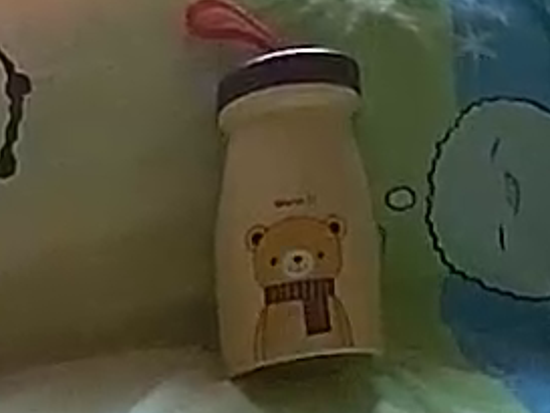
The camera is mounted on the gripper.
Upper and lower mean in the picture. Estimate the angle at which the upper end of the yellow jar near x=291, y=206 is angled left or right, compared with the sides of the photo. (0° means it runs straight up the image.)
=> Left by 3°
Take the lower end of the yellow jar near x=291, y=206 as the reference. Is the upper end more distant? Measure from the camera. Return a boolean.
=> True
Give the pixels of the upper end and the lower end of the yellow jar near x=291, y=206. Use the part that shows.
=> x=287, y=49 and x=302, y=364
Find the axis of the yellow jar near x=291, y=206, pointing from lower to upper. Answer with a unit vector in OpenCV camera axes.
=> (-0.09, -0.93, 0.36)
